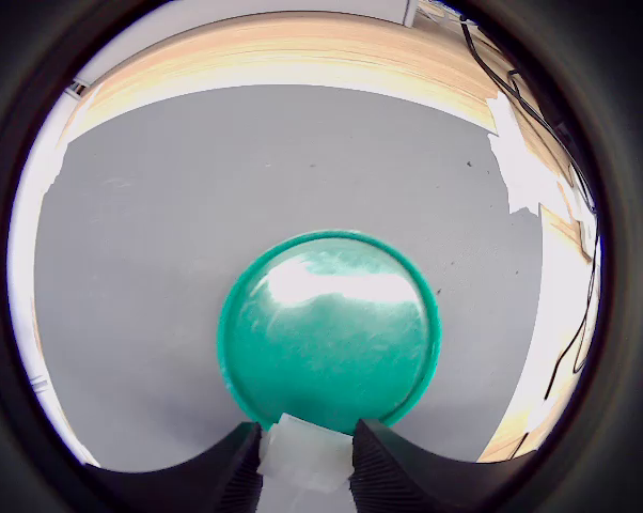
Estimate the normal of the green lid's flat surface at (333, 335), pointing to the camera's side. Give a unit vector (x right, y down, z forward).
(-0.03, -0.06, -1.00)
